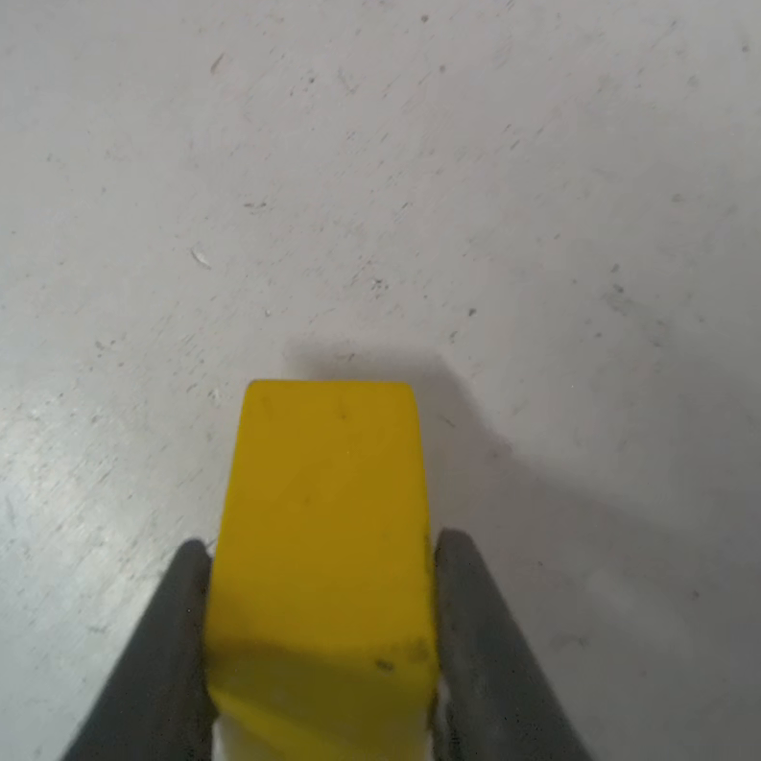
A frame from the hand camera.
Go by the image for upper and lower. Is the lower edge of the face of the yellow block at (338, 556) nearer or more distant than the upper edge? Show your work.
Normal (right, down, forward): (0.03, -0.60, -0.80)
Result: nearer
